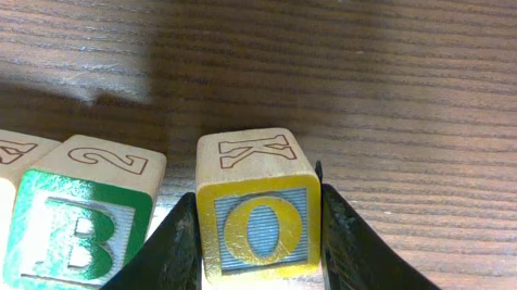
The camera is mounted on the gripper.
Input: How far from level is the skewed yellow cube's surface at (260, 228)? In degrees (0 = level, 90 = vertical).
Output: 2 degrees
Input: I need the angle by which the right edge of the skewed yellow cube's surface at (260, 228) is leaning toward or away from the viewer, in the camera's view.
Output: 8 degrees away from the viewer
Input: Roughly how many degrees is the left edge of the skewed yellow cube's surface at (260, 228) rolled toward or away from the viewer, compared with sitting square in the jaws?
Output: 6 degrees toward the viewer
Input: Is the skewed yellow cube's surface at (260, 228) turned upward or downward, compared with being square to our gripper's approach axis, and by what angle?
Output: 17 degrees upward
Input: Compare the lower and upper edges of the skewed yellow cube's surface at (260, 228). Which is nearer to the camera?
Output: The upper edge
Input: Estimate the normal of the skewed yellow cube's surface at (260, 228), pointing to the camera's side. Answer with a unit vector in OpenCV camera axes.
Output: x=0.11, y=0.27, z=-0.96
